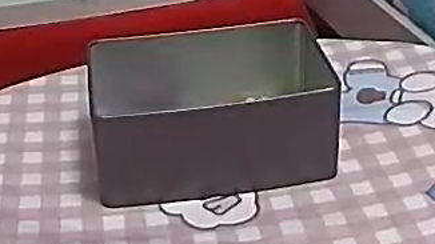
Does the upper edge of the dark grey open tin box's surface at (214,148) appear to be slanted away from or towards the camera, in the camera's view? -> Towards the camera.
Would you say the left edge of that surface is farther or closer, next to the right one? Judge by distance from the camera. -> Closer.
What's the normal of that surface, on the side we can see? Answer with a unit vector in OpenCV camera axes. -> [0.18, 0.54, -0.82]
